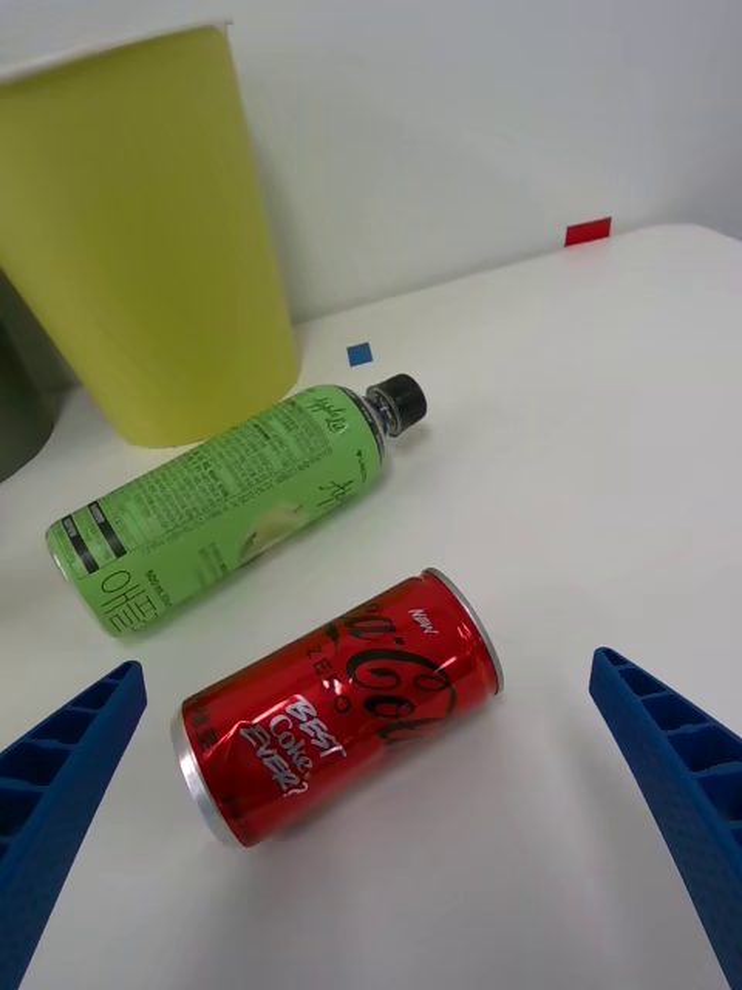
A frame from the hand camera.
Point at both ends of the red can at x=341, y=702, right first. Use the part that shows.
x=476, y=616 and x=193, y=796

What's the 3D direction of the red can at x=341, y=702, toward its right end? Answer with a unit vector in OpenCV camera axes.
(0.85, -0.47, 0.23)

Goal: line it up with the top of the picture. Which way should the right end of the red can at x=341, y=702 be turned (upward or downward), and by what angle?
Turn it down by 32 degrees

